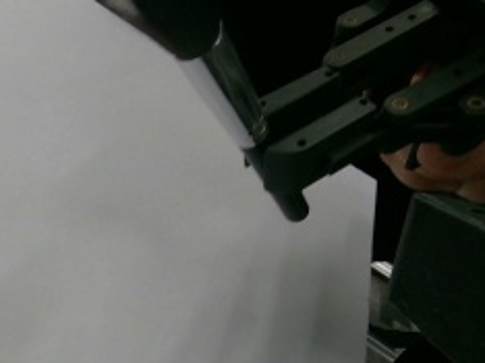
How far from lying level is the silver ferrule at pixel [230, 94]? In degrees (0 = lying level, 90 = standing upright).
32 degrees

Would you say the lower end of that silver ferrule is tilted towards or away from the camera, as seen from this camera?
Away

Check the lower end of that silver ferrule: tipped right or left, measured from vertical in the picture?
Right

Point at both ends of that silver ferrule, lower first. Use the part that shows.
[259, 142] and [200, 43]

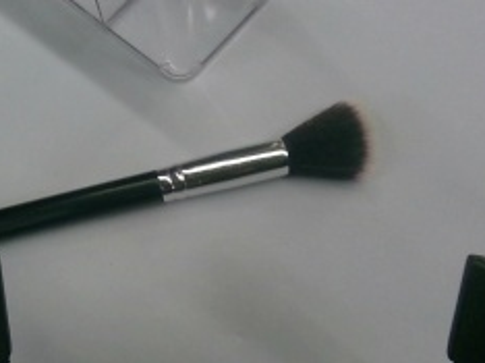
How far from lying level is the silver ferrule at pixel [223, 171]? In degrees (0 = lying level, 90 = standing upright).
2 degrees

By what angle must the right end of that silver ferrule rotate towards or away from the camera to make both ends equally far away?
Turn it towards the camera by 5 degrees

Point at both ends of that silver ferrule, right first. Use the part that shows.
[287, 155] and [160, 186]

